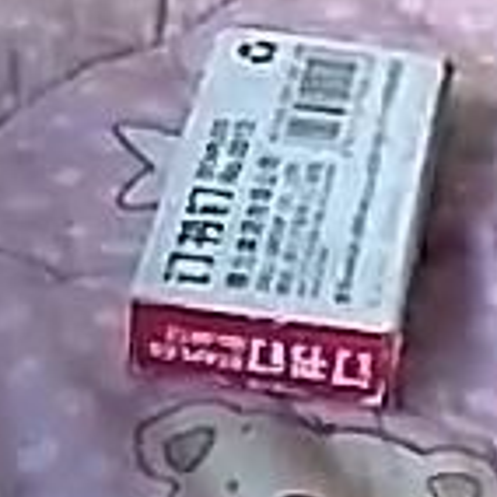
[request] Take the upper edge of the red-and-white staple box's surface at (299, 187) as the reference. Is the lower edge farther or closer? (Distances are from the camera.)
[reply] closer
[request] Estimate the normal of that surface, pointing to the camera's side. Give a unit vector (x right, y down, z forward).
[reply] x=0.05, y=-0.76, z=-0.65
